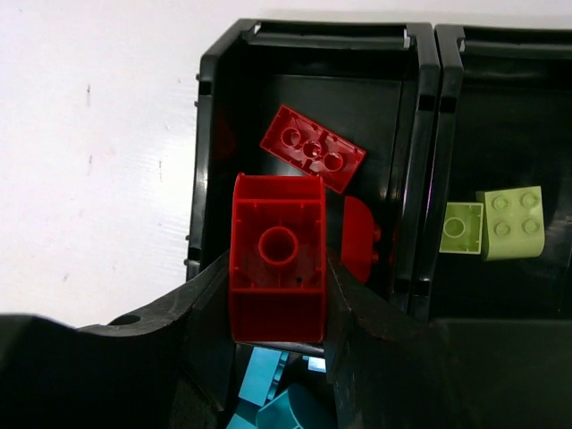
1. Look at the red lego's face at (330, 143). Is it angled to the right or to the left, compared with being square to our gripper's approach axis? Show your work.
Normal (right, down, forward): [-0.29, 0.17, -0.94]
Fingers: [0.02, -0.77, 0.64]
Result: To the left
